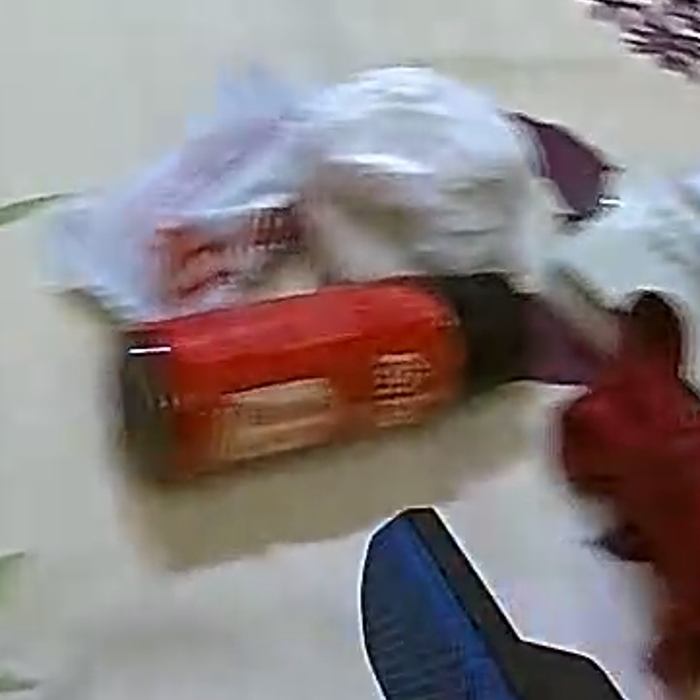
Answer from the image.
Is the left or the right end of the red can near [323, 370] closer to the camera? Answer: left
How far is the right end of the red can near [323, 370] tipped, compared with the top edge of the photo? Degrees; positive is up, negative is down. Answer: 13
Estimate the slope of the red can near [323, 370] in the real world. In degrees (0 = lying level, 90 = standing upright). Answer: 2°
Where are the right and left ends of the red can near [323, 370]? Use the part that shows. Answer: [526, 321] and [118, 414]
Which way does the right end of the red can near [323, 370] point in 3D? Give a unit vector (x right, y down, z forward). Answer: (0.82, -0.18, 0.54)
